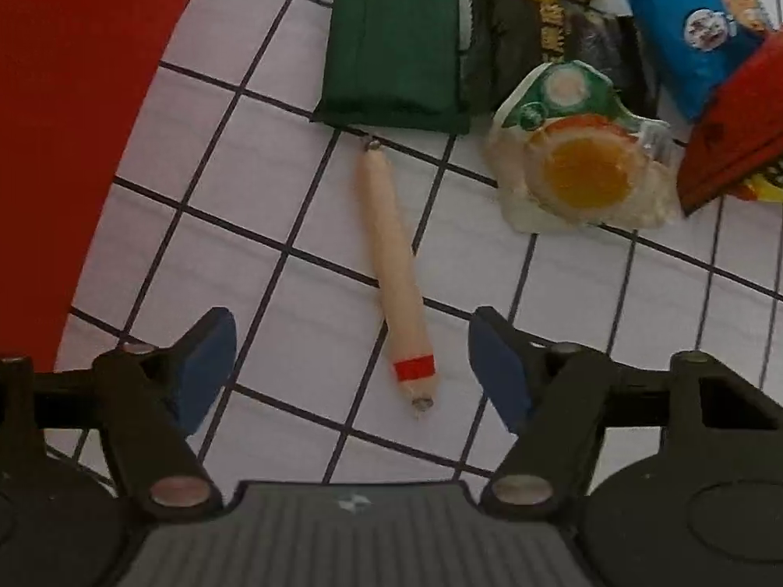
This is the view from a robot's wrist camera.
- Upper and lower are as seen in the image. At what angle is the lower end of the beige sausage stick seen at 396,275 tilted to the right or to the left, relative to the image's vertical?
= to the right by 12°
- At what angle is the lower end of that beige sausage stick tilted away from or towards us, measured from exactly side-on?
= towards us by 14°
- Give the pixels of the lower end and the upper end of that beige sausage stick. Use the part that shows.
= 425,411 and 365,139
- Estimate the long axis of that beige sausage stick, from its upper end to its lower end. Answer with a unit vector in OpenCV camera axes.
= [0.21, 0.96, -0.20]
